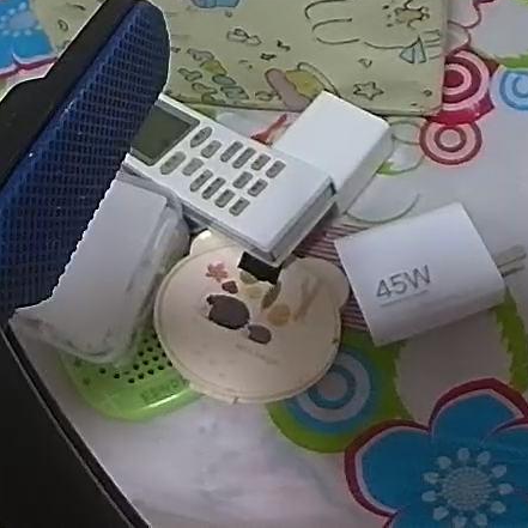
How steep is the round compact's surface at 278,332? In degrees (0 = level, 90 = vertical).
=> 8°.
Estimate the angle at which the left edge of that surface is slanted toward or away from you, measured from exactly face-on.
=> Away by 3°.
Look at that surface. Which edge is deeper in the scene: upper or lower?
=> Upper.
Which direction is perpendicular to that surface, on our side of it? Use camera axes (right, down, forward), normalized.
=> x=-0.05, y=-0.47, z=-0.88
